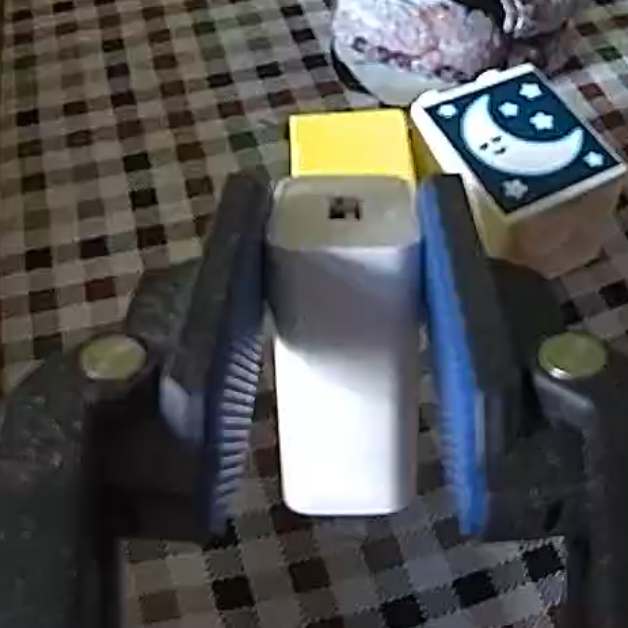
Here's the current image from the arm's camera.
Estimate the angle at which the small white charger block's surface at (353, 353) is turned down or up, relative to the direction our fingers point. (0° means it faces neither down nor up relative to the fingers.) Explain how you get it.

Normal (right, down, forward): [0.01, 0.53, -0.85]
Fingers: [0.02, -0.61, 0.79]
Result: up by 6°

